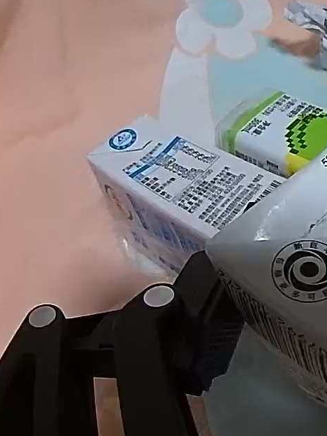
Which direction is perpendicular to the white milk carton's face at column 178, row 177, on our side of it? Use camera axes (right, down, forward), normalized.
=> x=-0.25, y=-0.66, z=-0.71
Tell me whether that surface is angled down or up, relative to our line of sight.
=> Up
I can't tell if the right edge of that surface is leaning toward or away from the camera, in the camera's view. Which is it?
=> Toward
